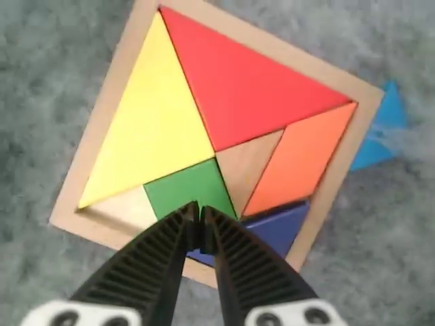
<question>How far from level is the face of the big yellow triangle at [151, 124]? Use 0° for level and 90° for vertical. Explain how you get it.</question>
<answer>Normal (right, down, forward): (0.03, 0.12, -0.99)
Up: (0.05, 0.12, -0.99)
Result: 1°</answer>
